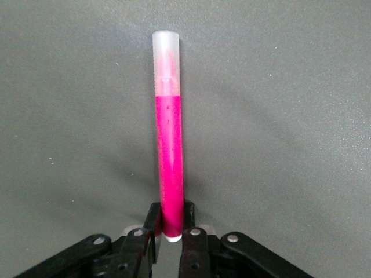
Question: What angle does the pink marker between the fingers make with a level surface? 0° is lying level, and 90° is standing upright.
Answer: 1 degree

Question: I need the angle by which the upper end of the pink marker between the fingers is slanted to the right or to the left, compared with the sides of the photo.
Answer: To the left by 2 degrees

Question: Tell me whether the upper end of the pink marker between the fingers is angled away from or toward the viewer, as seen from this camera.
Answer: Toward the viewer

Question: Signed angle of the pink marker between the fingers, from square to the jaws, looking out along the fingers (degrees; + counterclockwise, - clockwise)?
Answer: 0

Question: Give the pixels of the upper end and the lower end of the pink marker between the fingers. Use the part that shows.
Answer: (166, 30) and (173, 241)

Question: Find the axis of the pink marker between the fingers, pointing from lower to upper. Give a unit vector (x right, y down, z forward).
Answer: [-0.02, -0.98, -0.20]

